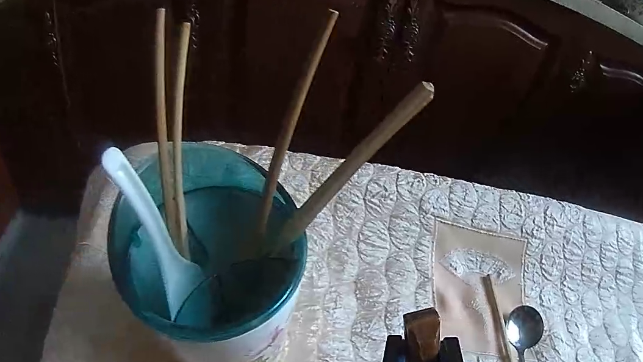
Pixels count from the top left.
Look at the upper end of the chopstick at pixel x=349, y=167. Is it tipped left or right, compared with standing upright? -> right
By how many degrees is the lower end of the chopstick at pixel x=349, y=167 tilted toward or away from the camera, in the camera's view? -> 31 deg away
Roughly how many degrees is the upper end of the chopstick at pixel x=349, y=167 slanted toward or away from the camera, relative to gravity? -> 4 deg away
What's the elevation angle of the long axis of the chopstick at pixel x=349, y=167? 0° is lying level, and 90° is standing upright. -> 59 deg
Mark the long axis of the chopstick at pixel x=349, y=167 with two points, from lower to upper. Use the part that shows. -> x=271, y=255 and x=432, y=86
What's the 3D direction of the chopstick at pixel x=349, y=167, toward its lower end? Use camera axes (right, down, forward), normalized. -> x=-0.56, y=0.63, z=0.53
